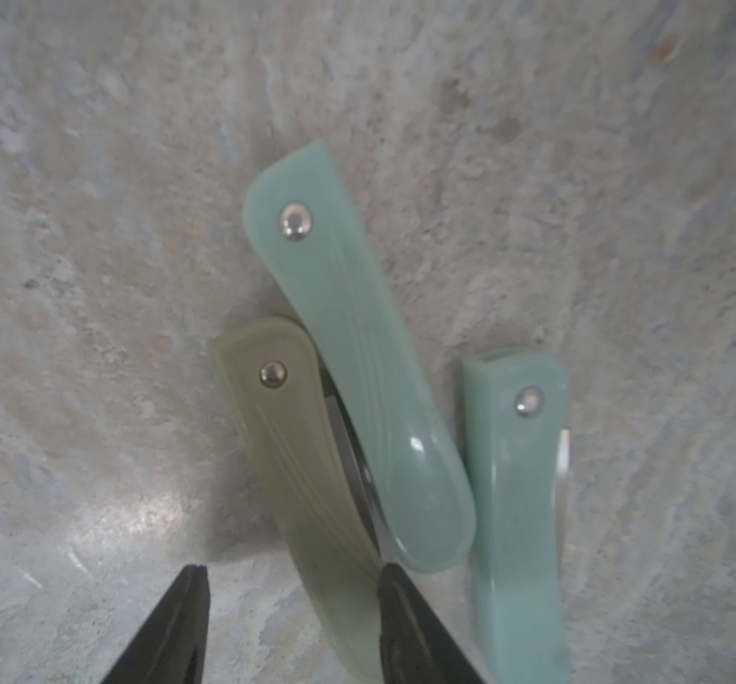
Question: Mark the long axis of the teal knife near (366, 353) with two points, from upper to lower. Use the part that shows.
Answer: (278, 161) and (460, 563)

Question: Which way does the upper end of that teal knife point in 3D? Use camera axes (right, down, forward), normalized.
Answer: x=-0.42, y=-0.88, z=-0.24

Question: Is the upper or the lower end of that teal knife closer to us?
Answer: the upper end

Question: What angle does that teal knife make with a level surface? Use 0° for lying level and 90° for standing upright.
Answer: 3°

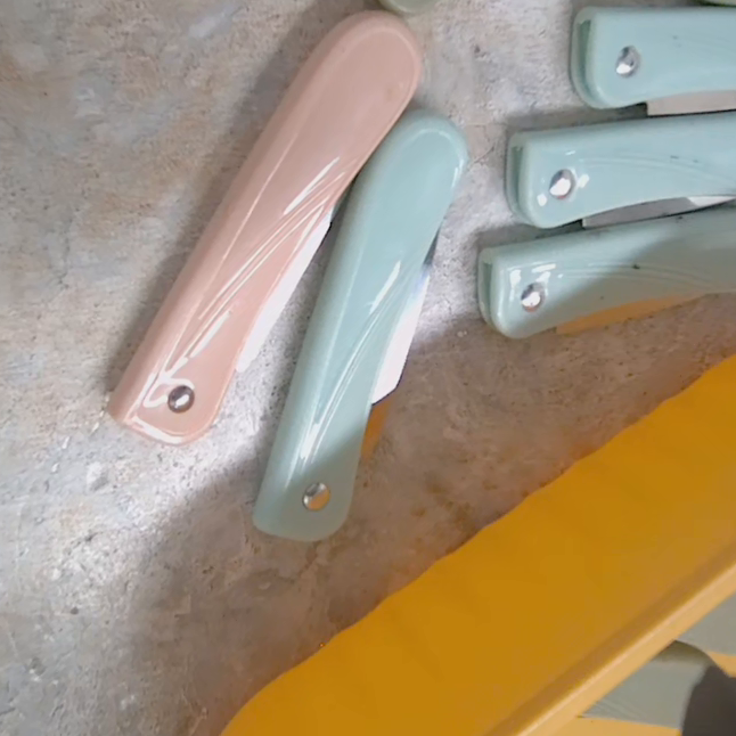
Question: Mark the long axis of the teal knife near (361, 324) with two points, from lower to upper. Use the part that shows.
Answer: (290, 542) and (430, 113)

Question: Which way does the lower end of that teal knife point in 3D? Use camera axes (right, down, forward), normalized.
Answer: x=-0.33, y=0.92, z=0.21

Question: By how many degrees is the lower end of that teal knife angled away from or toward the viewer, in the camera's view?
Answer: away from the viewer by 10°

